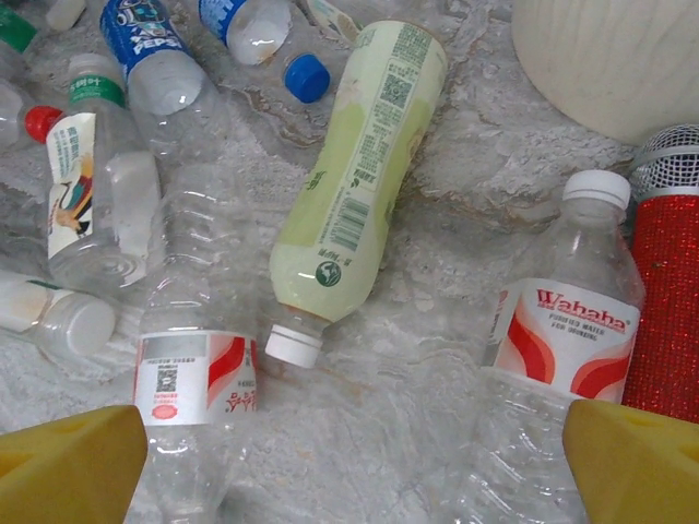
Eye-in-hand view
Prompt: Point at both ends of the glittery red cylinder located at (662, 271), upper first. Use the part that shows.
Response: (661, 128) and (662, 416)

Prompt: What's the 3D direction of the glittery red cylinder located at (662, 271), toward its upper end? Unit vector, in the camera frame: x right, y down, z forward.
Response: (0.16, -0.96, 0.22)

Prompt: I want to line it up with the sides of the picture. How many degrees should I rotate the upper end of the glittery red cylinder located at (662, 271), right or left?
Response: 0°

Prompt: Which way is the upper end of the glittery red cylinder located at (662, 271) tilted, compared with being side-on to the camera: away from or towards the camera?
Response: away

